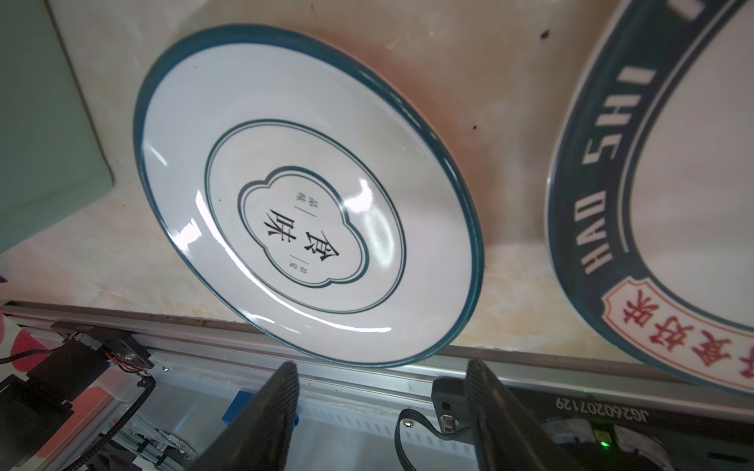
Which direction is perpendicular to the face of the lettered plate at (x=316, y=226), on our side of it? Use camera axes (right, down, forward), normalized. (-0.29, 0.60, -0.74)
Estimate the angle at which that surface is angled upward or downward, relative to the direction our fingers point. Down by 10 degrees
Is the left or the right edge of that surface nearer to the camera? Right
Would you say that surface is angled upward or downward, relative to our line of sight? Down
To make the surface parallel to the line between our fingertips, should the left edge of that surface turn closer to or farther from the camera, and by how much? Turn it closer to the camera by 17 degrees
